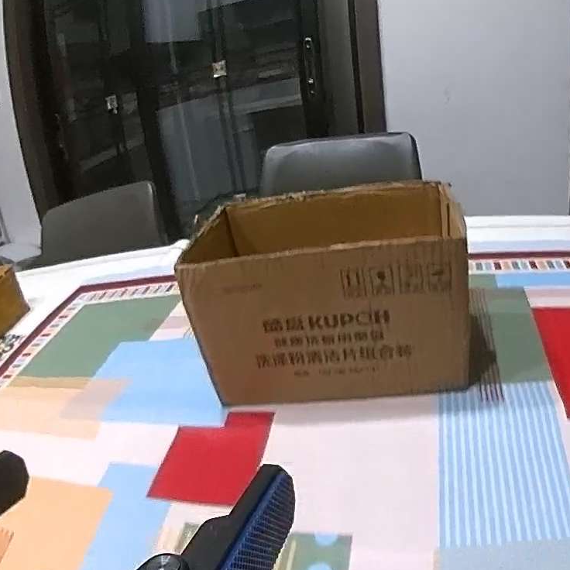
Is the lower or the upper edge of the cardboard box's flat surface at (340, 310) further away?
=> Lower
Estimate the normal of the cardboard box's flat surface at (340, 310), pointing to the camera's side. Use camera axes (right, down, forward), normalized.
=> x=-0.19, y=0.49, z=-0.85
